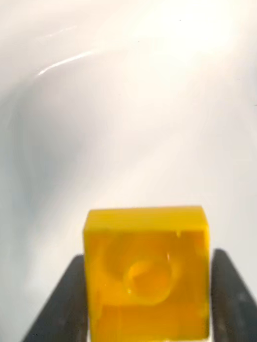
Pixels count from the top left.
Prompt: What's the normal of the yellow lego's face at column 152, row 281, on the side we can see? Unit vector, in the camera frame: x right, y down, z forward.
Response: (-0.01, 0.29, -0.96)

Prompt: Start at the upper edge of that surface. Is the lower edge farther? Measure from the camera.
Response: yes

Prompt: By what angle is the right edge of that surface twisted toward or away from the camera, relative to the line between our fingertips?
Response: 2 deg away from the camera

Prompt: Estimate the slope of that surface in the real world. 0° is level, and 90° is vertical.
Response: 22 deg

